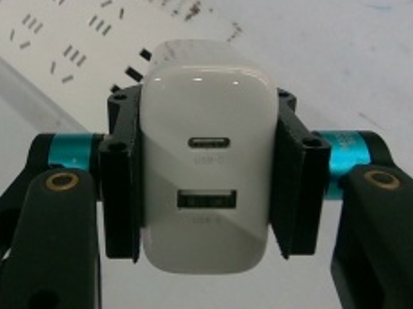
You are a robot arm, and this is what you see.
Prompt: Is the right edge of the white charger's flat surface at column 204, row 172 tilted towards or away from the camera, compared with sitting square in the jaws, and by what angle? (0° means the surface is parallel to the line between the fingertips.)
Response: towards by 1 degree

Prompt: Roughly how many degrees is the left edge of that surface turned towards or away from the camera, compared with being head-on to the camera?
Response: towards by 6 degrees

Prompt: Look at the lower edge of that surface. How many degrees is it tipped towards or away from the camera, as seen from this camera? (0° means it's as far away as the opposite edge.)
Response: away by 25 degrees

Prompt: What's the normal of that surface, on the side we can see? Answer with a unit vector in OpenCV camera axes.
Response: [0.10, 0.38, -0.92]

